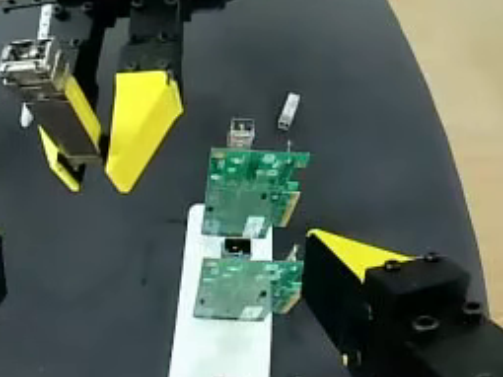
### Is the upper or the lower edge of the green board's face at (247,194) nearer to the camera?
Upper

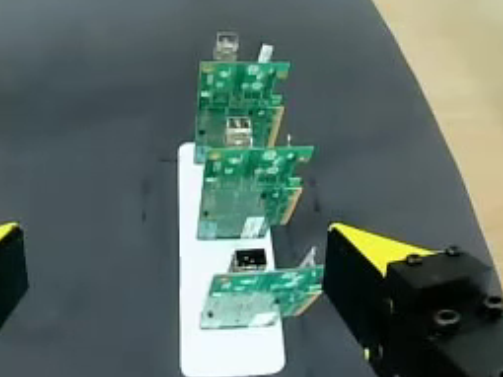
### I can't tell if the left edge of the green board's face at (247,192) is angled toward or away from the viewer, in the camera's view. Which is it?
Toward

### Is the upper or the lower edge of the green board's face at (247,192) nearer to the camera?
Upper

